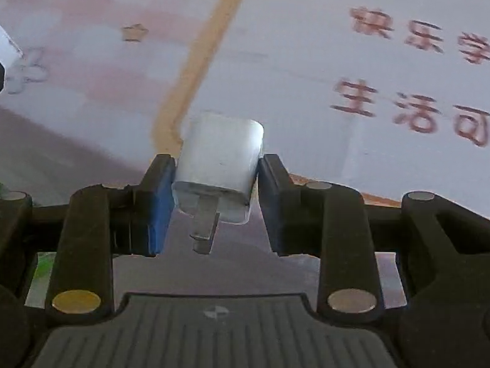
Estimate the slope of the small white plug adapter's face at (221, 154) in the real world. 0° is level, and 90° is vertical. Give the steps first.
Normal (right, down, forward): [0.08, -0.43, -0.90]
Up: [0.03, -0.41, -0.91]
Result: 3°
